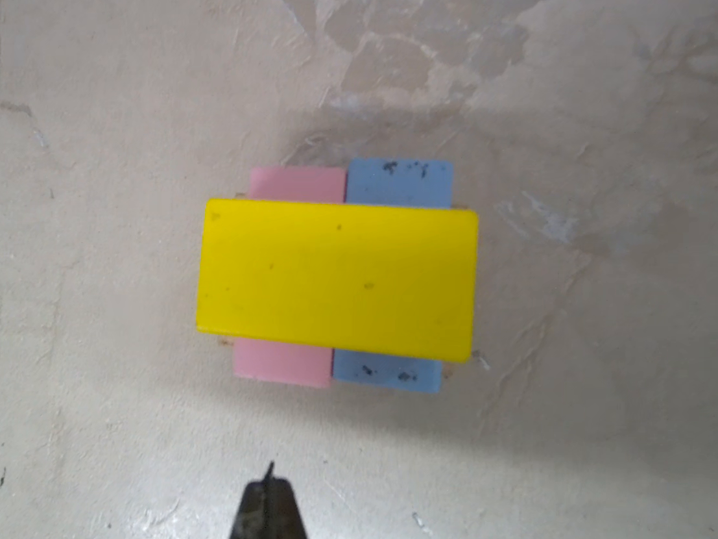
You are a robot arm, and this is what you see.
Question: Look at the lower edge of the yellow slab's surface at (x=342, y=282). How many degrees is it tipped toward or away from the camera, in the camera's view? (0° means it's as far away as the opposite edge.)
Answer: toward the camera by 2 degrees

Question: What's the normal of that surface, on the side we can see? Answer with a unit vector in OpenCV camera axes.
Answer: [0.02, -0.07, -1.00]

